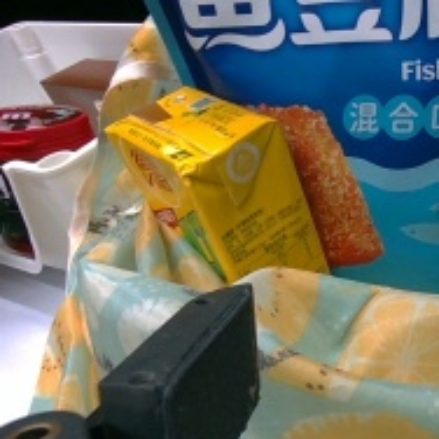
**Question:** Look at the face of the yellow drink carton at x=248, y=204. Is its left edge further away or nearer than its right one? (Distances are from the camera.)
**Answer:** Nearer.

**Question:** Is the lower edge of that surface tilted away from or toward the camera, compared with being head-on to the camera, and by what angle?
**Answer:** 21 deg away from the camera.

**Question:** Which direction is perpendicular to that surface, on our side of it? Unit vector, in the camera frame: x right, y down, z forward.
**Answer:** [0.46, 0.33, -0.82]

